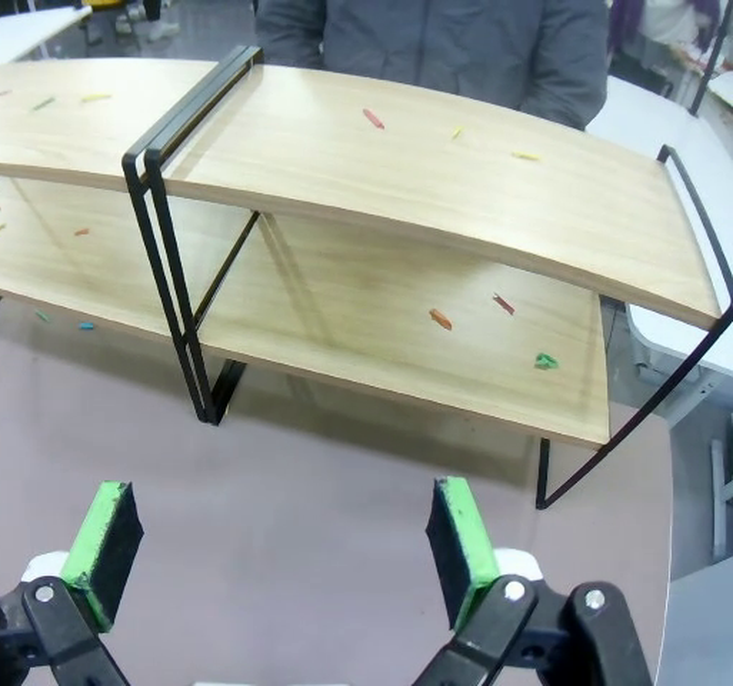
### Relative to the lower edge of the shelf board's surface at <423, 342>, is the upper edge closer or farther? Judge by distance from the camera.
Farther

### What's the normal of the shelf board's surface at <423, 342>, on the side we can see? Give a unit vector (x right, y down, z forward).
(0.11, -0.60, -0.79)

